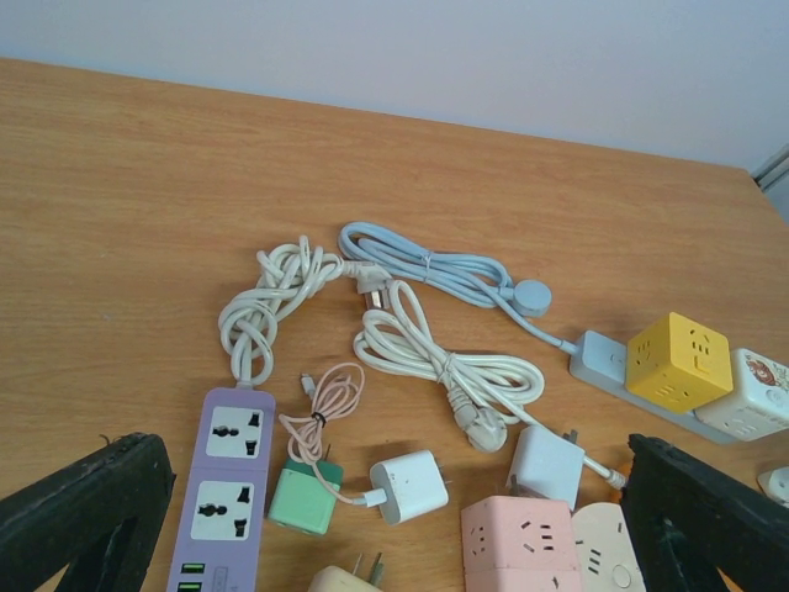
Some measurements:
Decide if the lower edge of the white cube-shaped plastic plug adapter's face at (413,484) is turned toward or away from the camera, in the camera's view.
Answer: Toward the camera
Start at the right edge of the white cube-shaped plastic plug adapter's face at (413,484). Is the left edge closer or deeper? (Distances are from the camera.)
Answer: Closer
